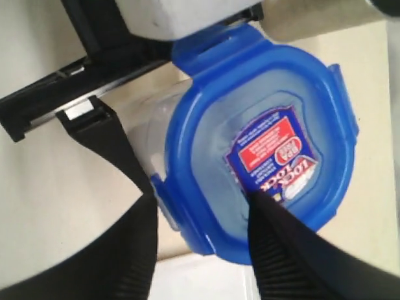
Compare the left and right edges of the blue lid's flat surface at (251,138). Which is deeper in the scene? the right edge
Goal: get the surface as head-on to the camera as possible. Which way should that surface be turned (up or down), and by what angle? turn it 9° up
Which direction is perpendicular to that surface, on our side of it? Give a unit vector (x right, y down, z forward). (0.42, 0.16, -0.89)
